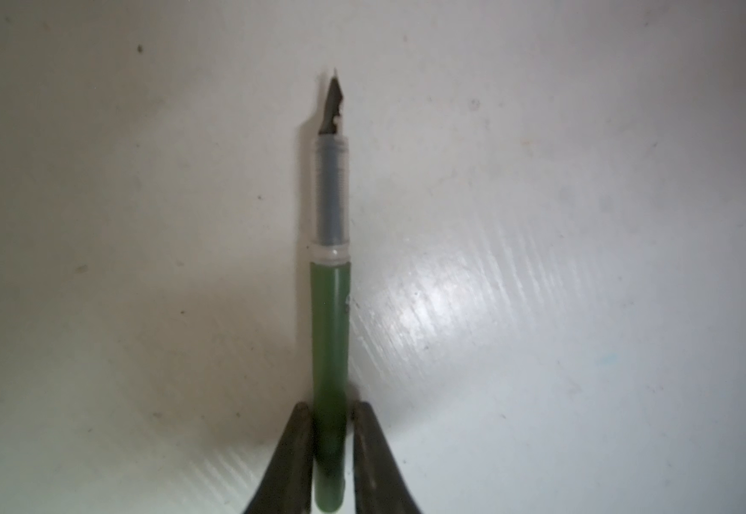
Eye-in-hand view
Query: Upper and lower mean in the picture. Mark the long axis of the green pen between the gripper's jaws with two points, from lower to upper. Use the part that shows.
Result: [329, 511] and [332, 75]
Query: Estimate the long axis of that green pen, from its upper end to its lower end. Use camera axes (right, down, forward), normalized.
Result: (-0.03, 0.98, 0.18)
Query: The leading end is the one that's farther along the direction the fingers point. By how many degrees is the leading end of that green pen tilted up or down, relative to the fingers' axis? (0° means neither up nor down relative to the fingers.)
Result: Up by 74°.
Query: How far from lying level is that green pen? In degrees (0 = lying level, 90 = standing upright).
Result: 2°.
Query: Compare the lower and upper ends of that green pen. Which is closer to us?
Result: The upper end.
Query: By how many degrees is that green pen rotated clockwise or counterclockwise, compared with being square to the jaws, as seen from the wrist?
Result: Clockwise by 1°.
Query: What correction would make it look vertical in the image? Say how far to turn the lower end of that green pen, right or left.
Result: 0°.
